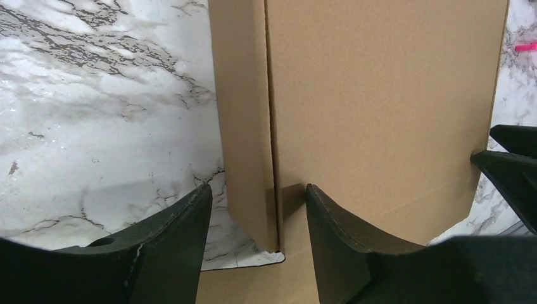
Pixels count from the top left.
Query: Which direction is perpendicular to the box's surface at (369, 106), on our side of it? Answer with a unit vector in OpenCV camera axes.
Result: [0.52, 0.19, -0.83]
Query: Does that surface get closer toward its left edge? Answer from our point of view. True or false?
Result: True.
